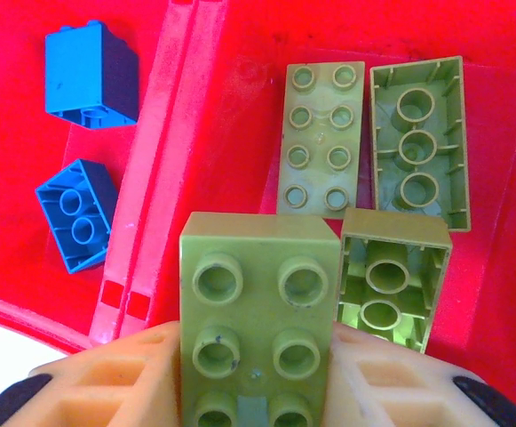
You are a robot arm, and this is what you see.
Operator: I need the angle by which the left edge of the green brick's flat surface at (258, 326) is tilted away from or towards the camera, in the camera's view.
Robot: 3 degrees towards
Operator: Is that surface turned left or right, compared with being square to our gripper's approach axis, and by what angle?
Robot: 1 degree right
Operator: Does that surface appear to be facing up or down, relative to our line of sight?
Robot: down
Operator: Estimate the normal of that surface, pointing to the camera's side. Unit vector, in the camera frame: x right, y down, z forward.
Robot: [0.04, 0.20, -0.98]
